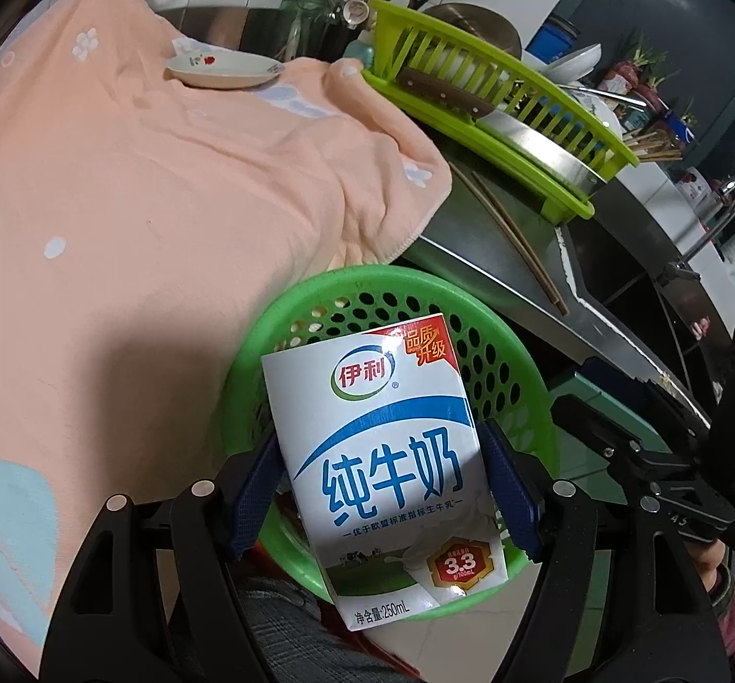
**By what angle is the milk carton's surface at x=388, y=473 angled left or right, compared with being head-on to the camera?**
right by 7 degrees

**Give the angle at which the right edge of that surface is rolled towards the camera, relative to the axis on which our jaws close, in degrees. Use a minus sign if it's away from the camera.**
-5

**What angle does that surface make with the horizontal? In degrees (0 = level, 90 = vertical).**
23 degrees

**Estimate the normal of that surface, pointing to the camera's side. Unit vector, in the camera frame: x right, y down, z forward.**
[0.05, -0.27, -0.96]

